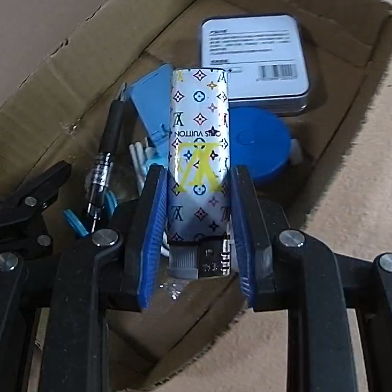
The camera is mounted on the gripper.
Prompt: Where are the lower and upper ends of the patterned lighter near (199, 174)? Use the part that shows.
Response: (200, 278) and (198, 68)

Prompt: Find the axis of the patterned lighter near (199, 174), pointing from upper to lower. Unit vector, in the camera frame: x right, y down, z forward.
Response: x=0.01, y=1.00, z=-0.04

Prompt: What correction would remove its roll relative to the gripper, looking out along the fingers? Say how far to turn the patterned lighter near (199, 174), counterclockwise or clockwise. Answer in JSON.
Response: {"turn": "CW", "degrees": 1}

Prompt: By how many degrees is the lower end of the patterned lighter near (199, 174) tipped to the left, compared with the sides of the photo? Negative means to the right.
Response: -1

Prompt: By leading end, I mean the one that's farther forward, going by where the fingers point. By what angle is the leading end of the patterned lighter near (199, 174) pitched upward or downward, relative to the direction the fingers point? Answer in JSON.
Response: {"direction": "up", "degrees": 55}

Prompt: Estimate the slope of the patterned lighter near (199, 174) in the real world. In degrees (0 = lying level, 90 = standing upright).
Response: 10°

